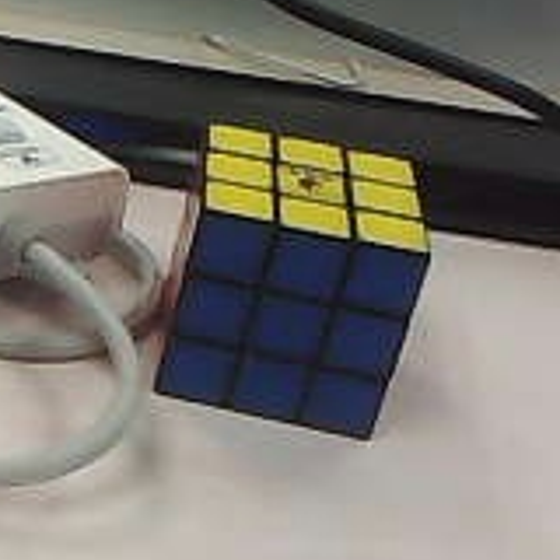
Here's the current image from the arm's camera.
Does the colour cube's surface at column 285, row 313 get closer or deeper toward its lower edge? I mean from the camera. deeper
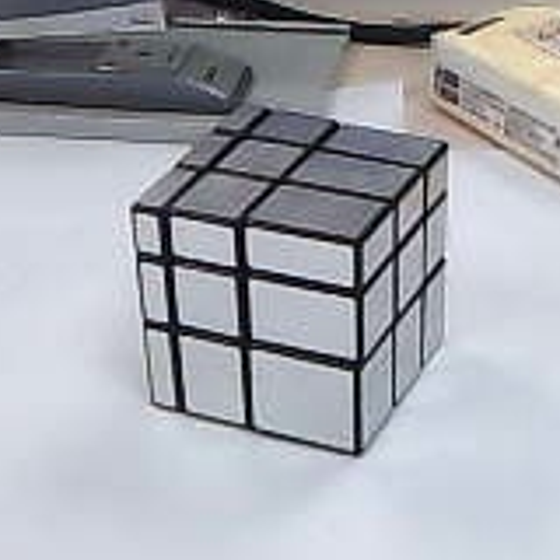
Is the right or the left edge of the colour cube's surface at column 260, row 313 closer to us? right
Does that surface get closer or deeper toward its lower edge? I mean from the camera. deeper
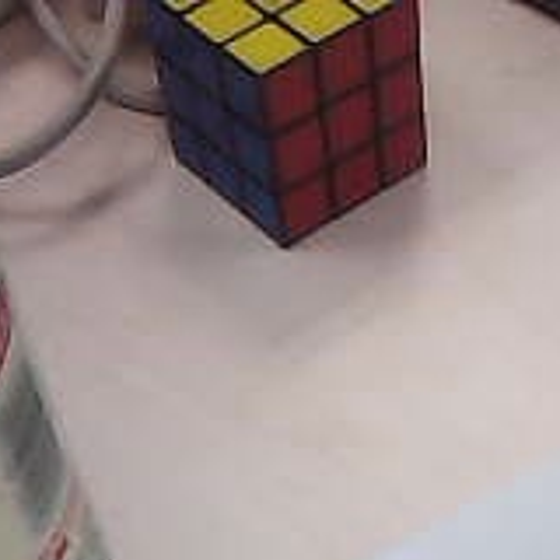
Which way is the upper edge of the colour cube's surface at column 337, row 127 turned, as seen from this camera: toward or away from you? toward
